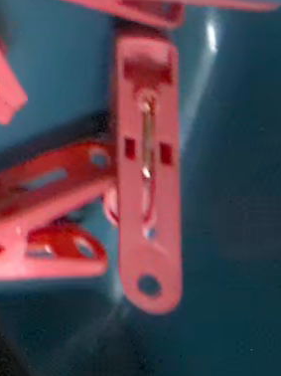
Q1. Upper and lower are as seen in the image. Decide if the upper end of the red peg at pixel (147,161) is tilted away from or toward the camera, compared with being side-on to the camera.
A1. toward

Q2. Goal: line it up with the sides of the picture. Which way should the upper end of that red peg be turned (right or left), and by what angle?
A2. turn it 2° right

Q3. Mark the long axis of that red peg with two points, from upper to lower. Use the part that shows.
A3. (143,28) and (152,313)

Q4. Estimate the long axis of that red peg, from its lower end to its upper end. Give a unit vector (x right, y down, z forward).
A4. x=0.07, y=-0.95, z=-0.31

